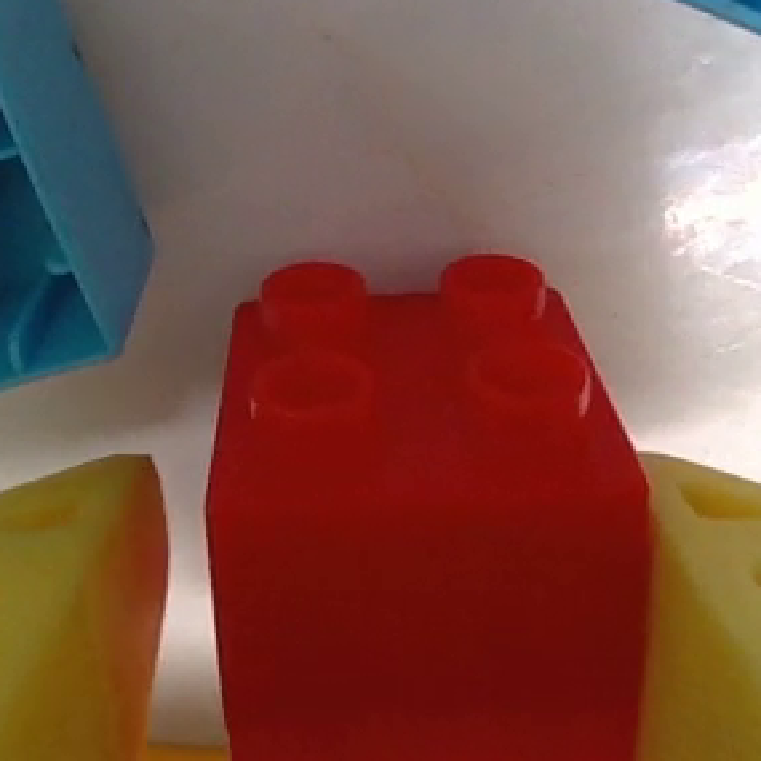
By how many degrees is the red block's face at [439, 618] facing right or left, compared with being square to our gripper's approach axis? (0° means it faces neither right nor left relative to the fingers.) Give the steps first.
Normal (right, down, forward): [0.06, 0.53, -0.85]
Fingers: [-0.01, -0.64, 0.77]
Result: 3 degrees right.

